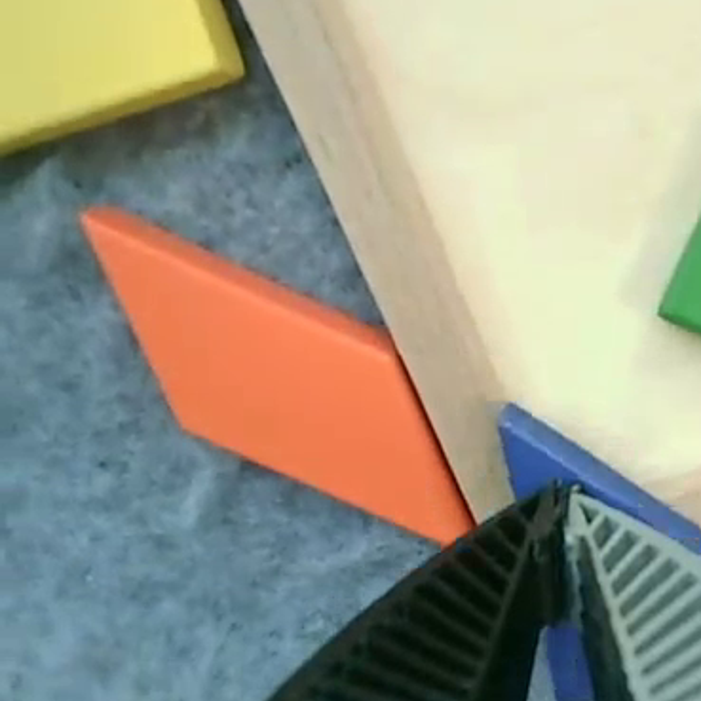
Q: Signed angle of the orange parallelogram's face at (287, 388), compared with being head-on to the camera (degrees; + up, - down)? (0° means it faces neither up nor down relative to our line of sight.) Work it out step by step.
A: Normal (right, down, forward): [-0.33, 0.25, -0.91]
Result: -18
